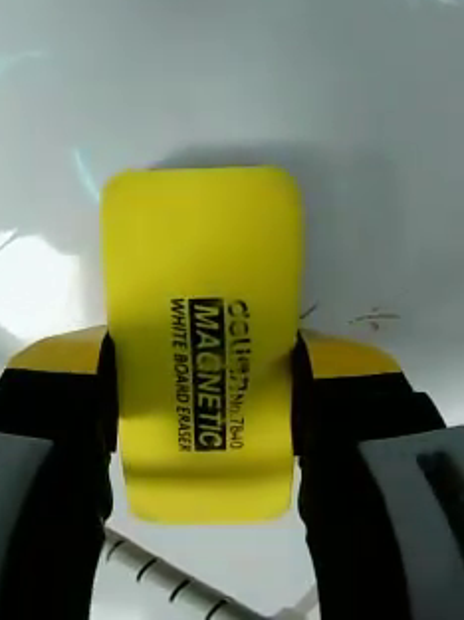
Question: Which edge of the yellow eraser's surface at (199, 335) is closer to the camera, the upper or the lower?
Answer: The upper edge.

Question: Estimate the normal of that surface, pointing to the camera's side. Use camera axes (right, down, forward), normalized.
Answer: (0.07, 0.21, -0.97)

